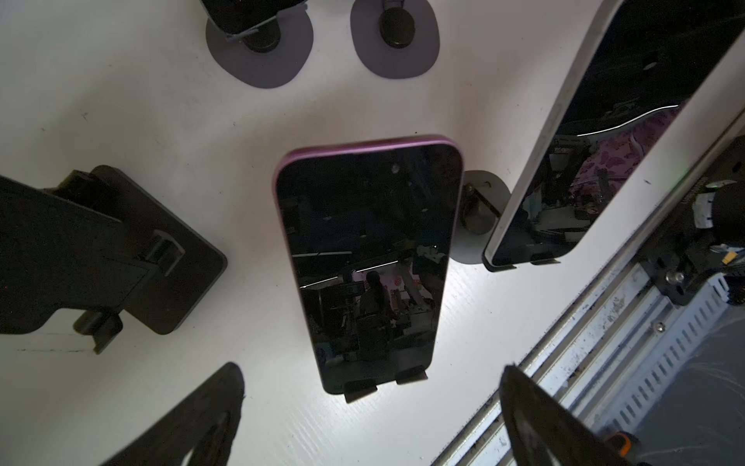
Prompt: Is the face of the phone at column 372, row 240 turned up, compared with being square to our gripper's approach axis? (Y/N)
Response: N

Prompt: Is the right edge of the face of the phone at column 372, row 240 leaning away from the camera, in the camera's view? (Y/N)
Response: Y

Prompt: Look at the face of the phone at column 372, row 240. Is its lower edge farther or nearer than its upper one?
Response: Farther

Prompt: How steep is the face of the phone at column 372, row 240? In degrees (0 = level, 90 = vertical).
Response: 37°

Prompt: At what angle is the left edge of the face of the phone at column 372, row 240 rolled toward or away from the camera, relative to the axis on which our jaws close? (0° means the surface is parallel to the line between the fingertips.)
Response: 12° toward

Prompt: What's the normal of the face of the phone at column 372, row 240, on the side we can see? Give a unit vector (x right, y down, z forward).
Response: [0.22, 0.57, -0.79]

